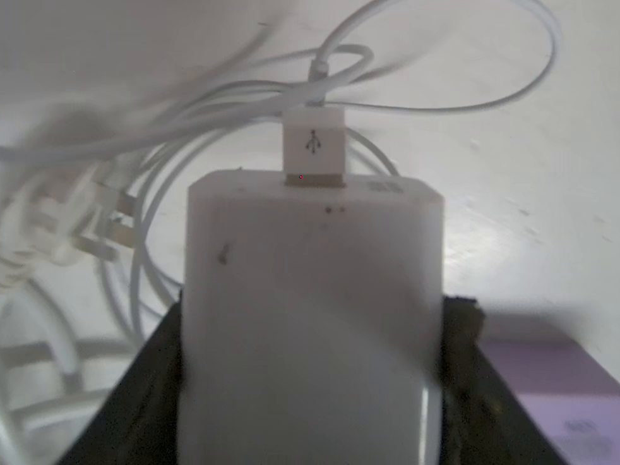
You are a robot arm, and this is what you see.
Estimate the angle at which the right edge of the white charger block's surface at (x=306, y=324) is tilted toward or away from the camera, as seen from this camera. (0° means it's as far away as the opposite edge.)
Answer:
1 degree away
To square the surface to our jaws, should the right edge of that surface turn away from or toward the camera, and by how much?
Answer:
0 degrees
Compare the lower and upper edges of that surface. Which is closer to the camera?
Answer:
Upper
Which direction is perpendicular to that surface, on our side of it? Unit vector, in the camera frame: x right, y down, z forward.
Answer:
(0.02, 0.29, -0.96)
